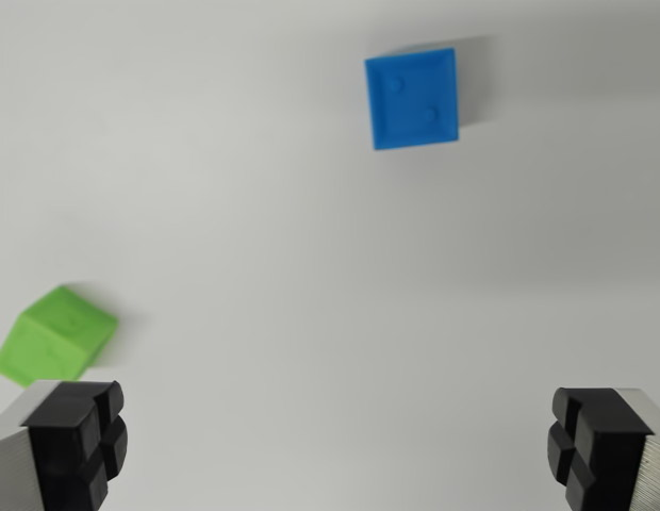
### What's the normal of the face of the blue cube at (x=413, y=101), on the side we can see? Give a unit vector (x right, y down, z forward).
[-0.07, 0.25, -0.96]

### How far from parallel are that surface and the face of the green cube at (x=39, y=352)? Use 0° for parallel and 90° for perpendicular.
5 degrees.

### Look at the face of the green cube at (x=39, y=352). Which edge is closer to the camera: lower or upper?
Upper.

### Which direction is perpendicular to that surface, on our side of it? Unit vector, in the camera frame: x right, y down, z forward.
[-0.07, 0.33, -0.94]

